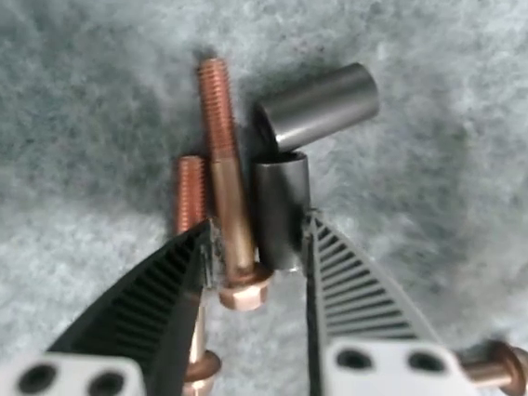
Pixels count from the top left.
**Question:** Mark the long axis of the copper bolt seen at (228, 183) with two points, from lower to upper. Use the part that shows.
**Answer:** (248, 310) and (209, 58)

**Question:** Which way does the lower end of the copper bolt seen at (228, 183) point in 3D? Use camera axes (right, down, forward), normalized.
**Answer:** x=0.14, y=0.98, z=0.16

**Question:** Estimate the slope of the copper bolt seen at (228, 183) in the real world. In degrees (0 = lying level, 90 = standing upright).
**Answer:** 6°

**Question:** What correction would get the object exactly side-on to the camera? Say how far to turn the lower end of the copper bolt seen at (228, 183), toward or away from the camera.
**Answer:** turn it toward the camera by 7°

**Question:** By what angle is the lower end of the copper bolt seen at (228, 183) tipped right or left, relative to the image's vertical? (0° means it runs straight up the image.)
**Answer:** right by 9°

